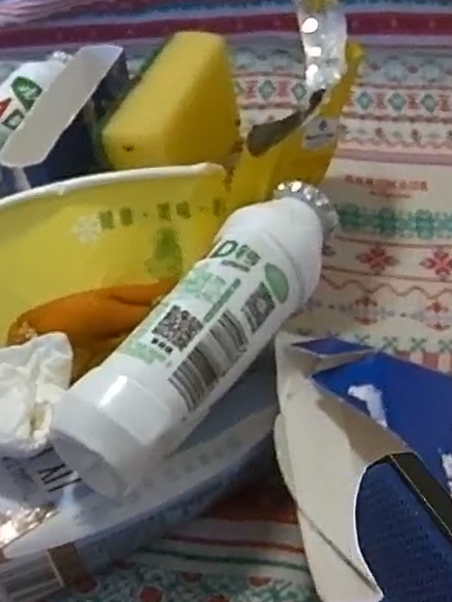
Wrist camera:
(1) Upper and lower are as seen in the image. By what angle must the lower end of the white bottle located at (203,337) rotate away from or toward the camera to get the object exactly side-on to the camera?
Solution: turn it 31 degrees away from the camera
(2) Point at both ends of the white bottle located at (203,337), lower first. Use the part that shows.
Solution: (79,477) and (320,192)
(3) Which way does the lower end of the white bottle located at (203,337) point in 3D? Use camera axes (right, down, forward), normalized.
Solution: (-0.54, 0.65, -0.53)
